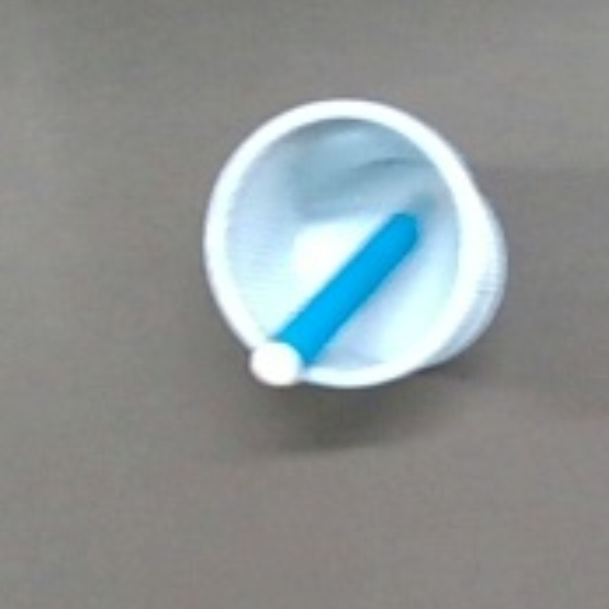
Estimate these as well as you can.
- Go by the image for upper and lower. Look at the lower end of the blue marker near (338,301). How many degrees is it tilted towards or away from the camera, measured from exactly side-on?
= 47° towards the camera.
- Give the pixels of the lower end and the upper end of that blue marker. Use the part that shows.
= (262,382) and (415,219)
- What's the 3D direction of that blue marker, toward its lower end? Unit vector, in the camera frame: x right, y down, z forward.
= x=-0.49, y=0.50, z=-0.71
